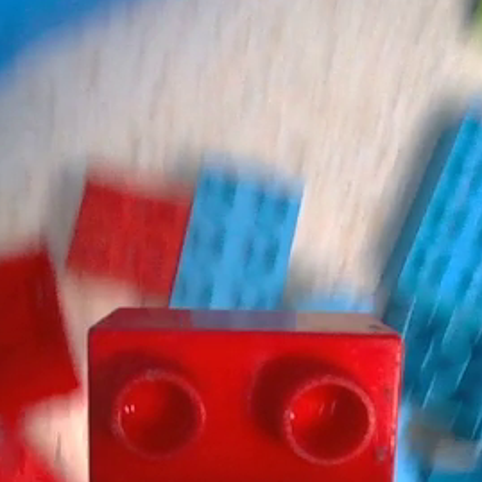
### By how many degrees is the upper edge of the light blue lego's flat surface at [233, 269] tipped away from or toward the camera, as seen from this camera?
11° away from the camera.

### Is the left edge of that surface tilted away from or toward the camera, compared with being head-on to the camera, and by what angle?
7° toward the camera.

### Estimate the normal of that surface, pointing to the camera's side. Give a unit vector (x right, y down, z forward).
[0.13, -0.23, -0.97]

